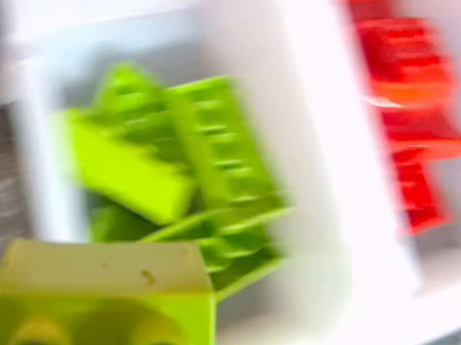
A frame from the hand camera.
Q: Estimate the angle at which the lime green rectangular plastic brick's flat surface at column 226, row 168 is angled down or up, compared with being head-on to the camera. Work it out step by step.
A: Normal (right, down, forward): [0.21, -0.37, -0.90]
Result: 23° up.
